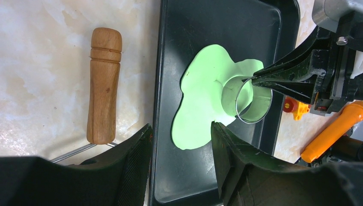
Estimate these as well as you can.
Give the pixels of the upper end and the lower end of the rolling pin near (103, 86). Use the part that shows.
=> (108, 28) and (99, 144)
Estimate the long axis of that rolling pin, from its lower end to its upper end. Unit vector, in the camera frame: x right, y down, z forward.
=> x=0.14, y=-0.98, z=-0.14
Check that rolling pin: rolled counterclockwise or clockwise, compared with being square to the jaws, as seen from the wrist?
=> clockwise
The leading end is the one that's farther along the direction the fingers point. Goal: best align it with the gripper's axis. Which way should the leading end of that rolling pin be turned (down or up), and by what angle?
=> turn it down by 48 degrees
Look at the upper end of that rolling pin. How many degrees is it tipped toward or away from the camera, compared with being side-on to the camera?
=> toward by 7 degrees
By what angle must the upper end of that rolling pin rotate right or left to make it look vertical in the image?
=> turn it left by 5 degrees
